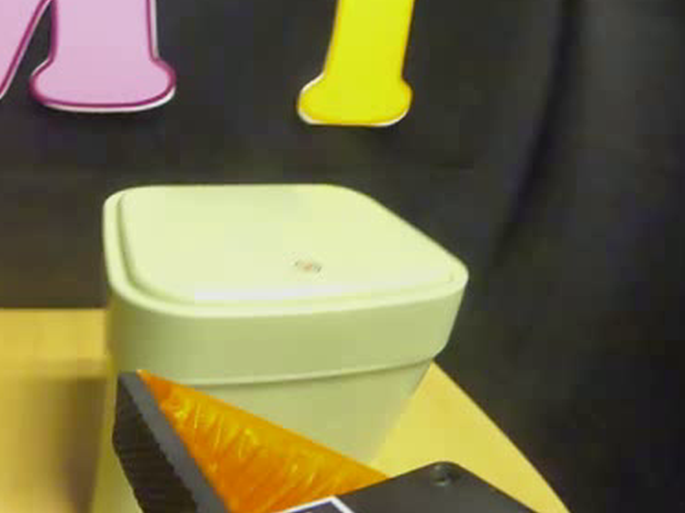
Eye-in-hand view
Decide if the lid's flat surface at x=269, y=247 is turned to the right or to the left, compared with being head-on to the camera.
To the right
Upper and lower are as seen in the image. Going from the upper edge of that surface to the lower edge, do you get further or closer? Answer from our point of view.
Closer
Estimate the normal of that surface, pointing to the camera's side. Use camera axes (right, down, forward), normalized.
[0.16, -0.91, -0.39]
